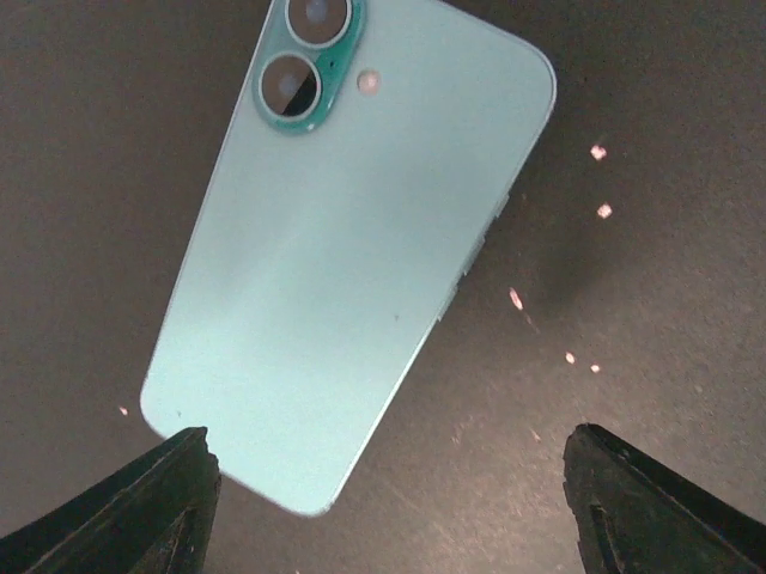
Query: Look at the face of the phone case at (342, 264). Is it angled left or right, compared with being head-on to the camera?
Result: Left.
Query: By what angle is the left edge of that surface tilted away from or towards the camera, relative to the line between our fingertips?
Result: Away by 12°.
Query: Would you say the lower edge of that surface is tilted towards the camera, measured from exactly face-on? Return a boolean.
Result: False
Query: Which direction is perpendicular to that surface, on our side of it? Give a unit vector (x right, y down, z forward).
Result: (-0.21, 0.25, -0.94)
